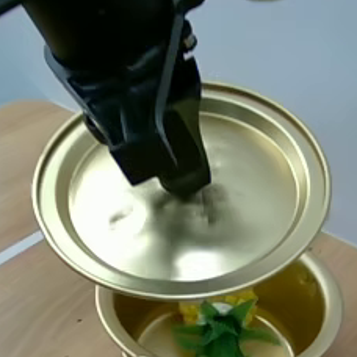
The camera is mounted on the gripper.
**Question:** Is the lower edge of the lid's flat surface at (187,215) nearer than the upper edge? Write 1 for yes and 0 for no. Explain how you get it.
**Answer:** Normal (right, down, forward): (-0.02, -0.69, -0.72)
Result: 1

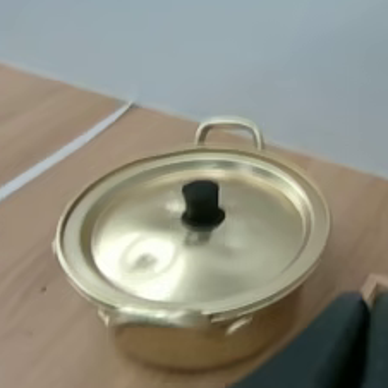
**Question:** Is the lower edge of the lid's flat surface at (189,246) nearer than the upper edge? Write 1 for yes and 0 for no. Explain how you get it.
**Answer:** Normal (right, down, forward): (-0.06, -0.78, -0.62)
Result: 1

